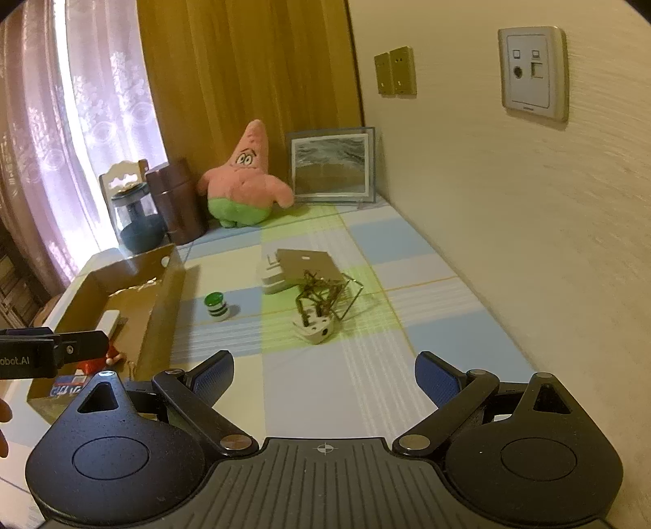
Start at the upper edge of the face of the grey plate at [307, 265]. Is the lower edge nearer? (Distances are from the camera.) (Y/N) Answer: Y
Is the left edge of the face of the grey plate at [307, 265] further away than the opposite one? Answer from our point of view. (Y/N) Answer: N
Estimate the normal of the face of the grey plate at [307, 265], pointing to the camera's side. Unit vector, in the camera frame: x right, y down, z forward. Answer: [0.20, -0.84, -0.50]
